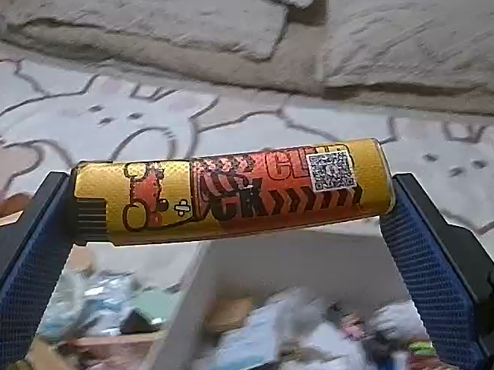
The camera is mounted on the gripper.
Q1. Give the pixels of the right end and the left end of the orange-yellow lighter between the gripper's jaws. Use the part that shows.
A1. column 390, row 174 and column 69, row 206

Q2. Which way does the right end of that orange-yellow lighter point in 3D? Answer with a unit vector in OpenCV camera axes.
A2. x=0.99, y=-0.11, z=0.04

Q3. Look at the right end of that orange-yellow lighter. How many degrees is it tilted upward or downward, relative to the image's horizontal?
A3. upward by 6°

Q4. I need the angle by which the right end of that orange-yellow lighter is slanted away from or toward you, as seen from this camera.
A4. away from me by 1°

